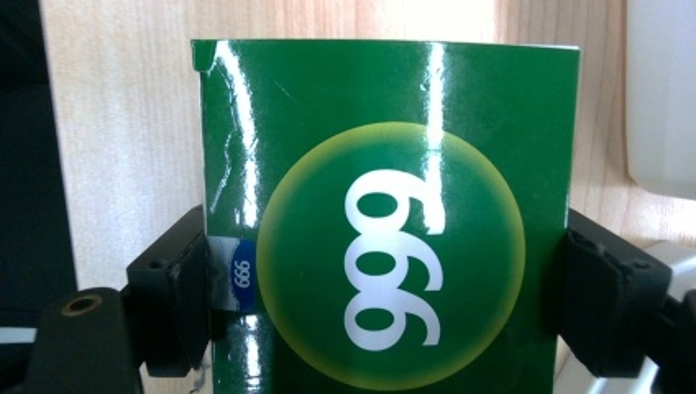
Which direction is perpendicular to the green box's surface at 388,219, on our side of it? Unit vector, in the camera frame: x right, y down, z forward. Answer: (0.04, 0.13, -0.99)
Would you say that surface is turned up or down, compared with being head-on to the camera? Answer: Down.
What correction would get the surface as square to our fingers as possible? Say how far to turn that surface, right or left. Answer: Turn it 2 deg left.
